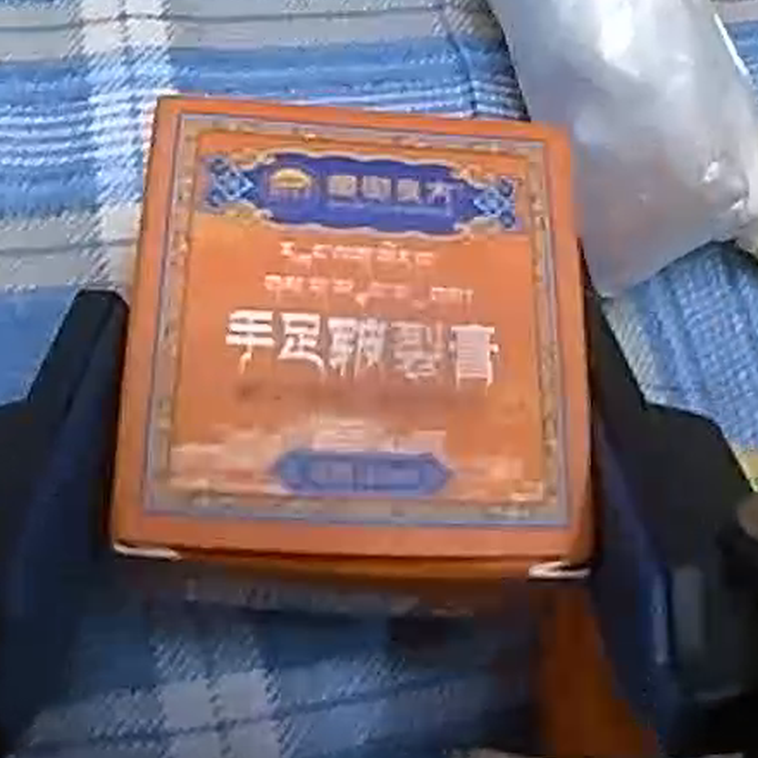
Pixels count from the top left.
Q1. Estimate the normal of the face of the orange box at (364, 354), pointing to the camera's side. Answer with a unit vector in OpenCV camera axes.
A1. x=0.15, y=-0.27, z=-0.95

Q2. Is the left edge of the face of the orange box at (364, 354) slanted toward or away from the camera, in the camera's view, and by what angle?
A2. 8 degrees toward the camera

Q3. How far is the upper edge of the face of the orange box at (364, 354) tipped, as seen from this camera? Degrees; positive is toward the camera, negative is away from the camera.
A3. -17

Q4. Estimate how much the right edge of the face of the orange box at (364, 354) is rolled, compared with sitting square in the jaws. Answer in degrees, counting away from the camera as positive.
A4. 7

